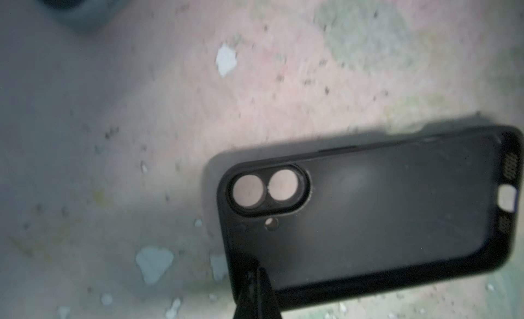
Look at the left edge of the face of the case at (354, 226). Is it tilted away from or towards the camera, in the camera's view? Towards the camera.
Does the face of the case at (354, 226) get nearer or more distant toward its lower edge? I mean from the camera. More distant.
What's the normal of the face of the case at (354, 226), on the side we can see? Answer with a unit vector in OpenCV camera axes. x=0.10, y=0.10, z=-0.99
